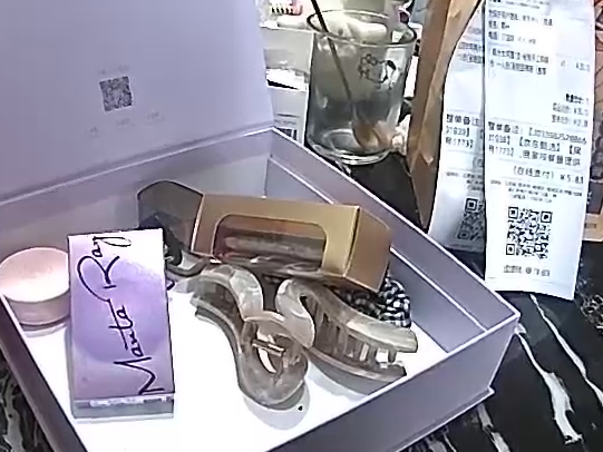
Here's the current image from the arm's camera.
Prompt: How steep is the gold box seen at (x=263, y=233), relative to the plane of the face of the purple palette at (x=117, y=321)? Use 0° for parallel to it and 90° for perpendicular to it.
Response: 34 deg

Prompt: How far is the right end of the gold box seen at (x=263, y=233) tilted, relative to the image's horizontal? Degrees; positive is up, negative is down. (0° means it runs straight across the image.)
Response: -11

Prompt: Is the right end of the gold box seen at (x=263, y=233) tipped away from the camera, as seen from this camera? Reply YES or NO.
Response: NO

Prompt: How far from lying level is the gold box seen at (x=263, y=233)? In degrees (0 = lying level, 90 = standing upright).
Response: 15 deg

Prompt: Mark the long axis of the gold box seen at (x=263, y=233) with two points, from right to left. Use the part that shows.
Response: (x=390, y=260) and (x=135, y=209)

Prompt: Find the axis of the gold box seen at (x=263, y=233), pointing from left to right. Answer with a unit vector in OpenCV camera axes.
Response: x=0.84, y=0.16, z=-0.53

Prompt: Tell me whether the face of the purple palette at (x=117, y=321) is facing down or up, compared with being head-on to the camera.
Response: up

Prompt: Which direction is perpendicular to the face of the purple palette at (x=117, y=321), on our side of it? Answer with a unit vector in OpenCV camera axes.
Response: x=0.20, y=-0.43, z=-0.88

